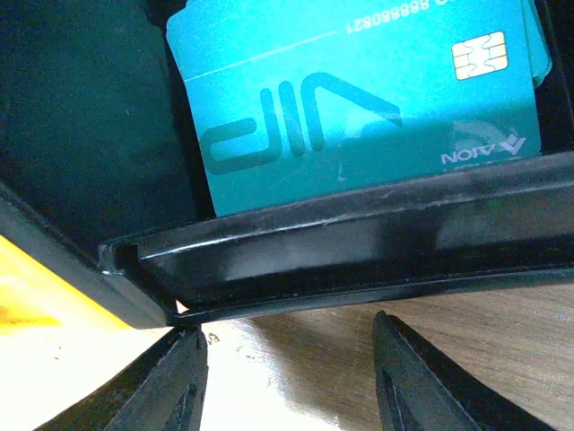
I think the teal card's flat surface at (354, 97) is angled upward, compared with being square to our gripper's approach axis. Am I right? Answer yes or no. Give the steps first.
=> Normal (right, down, forward): (-0.21, 0.13, -0.97)
Fingers: (0.00, -0.44, 0.90)
Result: Yes
